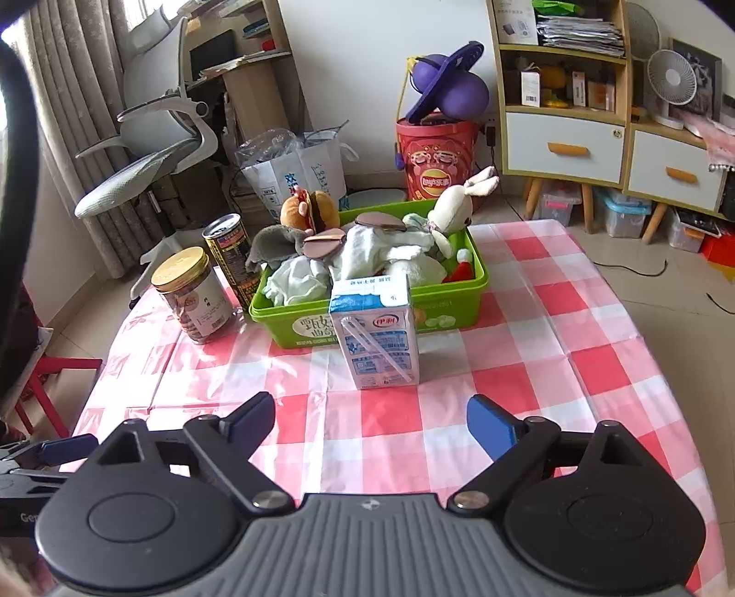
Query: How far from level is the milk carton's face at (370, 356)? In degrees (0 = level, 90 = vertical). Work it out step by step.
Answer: Normal (right, down, forward): [-0.03, 0.64, -0.77]
Up: [-0.19, -0.76, -0.63]
Result: 90°
